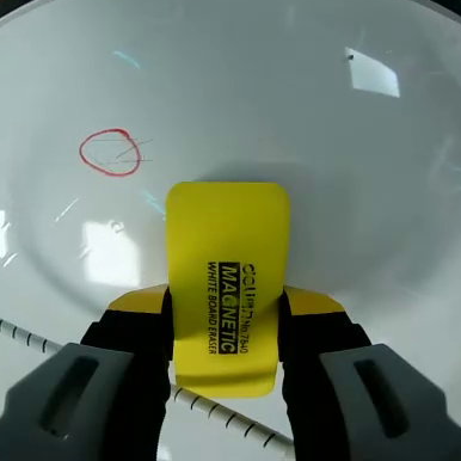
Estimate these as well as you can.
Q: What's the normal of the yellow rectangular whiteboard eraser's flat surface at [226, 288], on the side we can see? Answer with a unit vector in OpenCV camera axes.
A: (0.03, 0.17, -0.99)
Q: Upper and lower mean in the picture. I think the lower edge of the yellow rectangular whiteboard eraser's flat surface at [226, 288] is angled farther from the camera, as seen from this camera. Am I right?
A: yep
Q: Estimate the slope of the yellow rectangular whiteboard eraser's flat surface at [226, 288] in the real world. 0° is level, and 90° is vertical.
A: 3 deg
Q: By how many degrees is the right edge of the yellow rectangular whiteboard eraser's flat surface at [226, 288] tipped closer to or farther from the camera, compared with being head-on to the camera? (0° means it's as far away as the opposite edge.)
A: 1 deg farther from the camera
